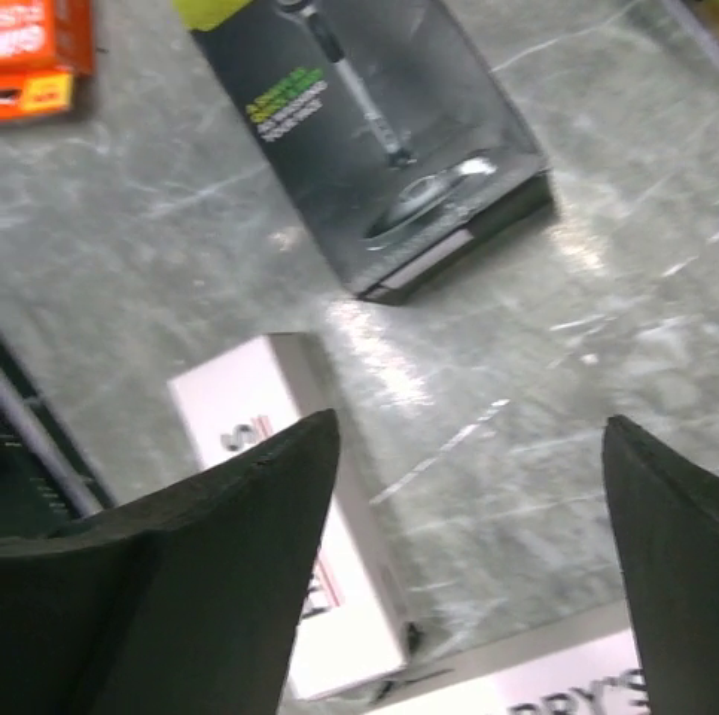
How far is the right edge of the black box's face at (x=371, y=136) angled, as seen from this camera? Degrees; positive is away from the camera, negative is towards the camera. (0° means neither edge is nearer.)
-21
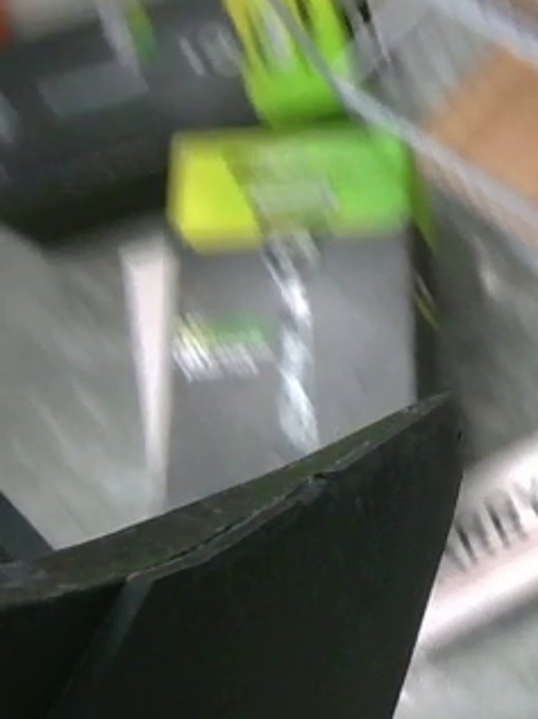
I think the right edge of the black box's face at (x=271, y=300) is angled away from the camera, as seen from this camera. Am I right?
No
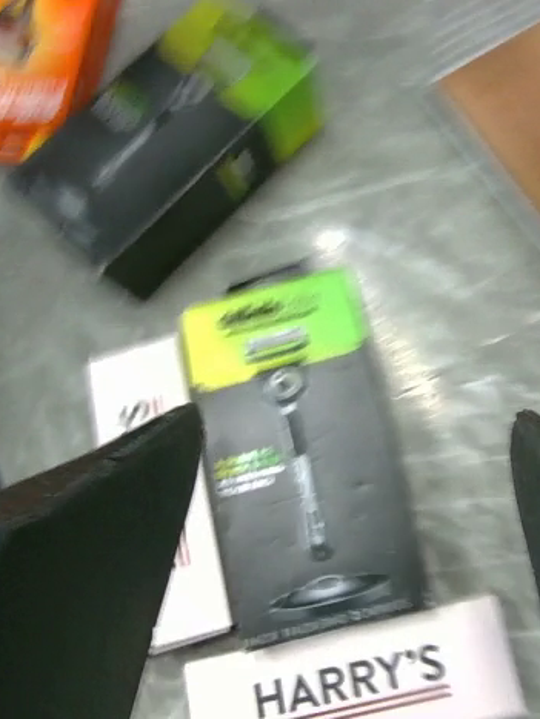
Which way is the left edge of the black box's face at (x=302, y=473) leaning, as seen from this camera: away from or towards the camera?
Away
